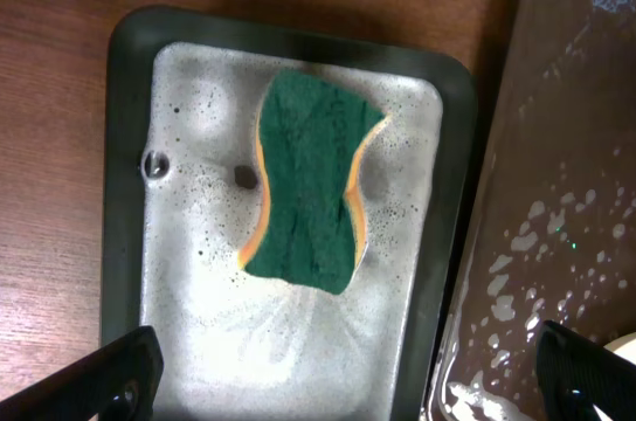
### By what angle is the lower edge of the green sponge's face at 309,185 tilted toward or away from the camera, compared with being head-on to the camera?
Away from the camera by 3°.

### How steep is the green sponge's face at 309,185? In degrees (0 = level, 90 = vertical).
2°.

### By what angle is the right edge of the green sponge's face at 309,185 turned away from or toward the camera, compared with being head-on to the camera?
Away from the camera by 1°.

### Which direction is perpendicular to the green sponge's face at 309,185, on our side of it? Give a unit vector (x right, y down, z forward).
[0.04, 0.13, -0.99]

